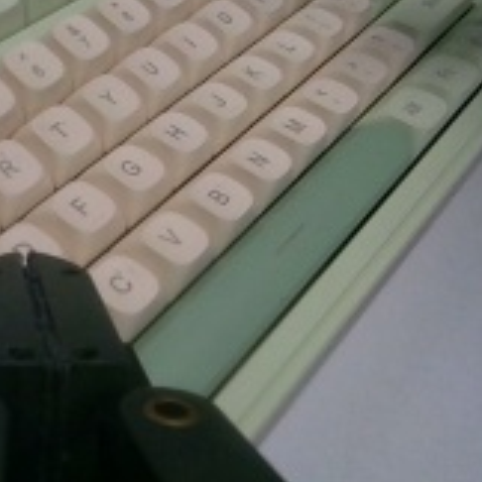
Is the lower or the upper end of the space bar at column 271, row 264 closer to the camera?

The lower end

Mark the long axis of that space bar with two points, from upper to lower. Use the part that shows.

column 400, row 124 and column 159, row 385

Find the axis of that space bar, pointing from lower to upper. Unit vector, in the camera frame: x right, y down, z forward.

x=0.48, y=-0.53, z=0.70

